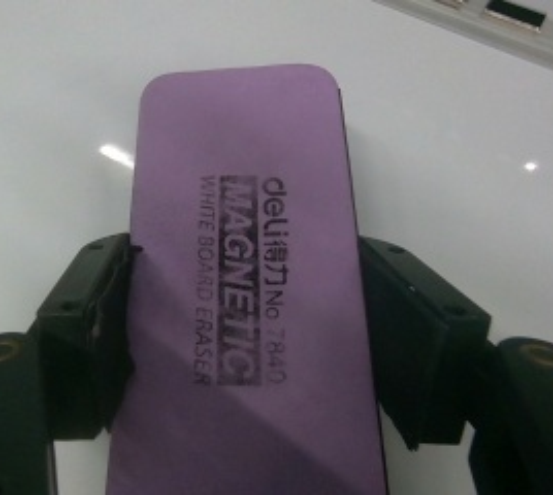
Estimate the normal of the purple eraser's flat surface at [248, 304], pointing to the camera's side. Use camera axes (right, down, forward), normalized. (0.06, -0.31, -0.95)
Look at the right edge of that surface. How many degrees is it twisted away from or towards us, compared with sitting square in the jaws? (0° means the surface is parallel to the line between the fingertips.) towards by 7°
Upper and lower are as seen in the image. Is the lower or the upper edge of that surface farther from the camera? upper
